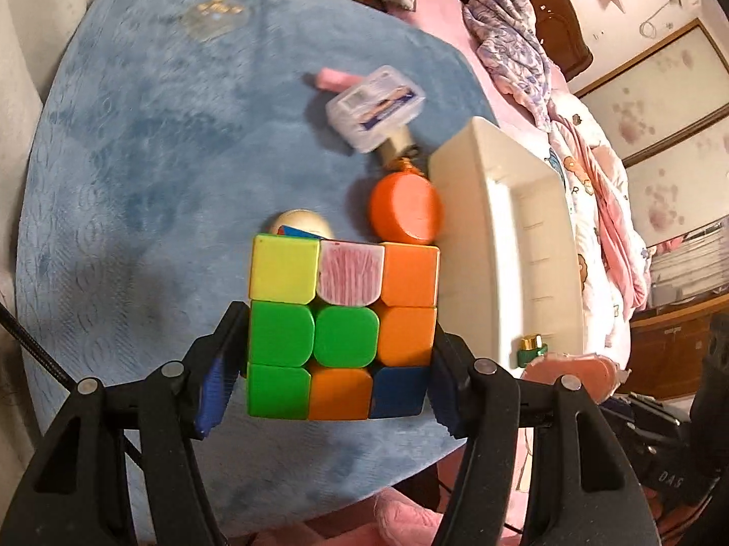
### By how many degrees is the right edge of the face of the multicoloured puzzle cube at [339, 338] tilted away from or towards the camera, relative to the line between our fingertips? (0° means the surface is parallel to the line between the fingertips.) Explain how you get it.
Normal (right, down, forward): [0.23, 0.07, -0.97]
Line between the fingertips: [0.99, 0.00, 0.14]
Result: away by 5 degrees

